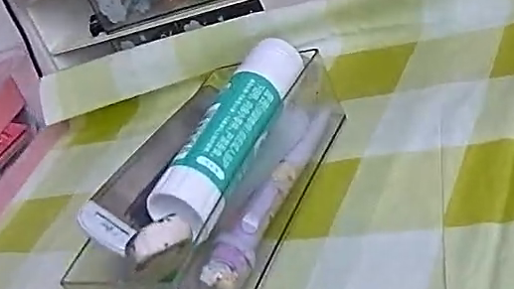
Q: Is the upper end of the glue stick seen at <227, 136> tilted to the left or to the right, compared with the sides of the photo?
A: To the right.
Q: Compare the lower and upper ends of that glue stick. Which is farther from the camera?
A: The upper end.
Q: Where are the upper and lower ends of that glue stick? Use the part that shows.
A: <288, 42> and <170, 232>
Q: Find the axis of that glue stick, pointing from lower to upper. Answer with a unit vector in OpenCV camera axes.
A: (0.39, -0.65, 0.65)
